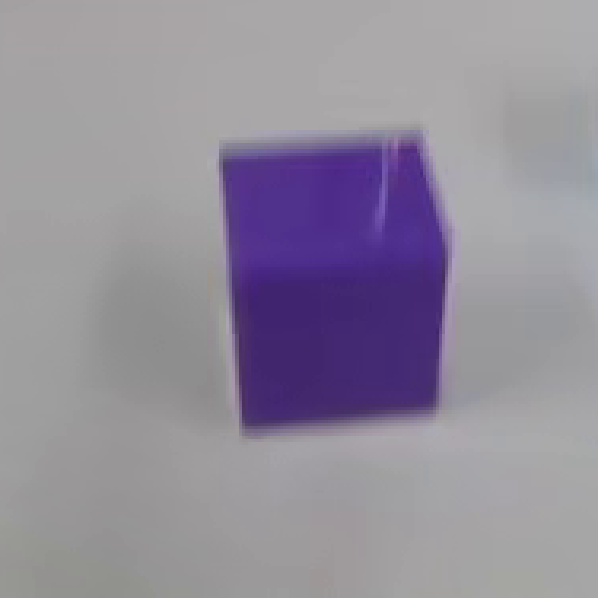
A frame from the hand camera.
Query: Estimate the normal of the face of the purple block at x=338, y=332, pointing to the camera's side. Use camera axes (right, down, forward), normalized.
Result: x=0.05, y=0.58, z=-0.81
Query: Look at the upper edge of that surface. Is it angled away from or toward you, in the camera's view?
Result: toward me
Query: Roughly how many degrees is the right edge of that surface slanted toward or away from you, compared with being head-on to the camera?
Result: away from me by 5°
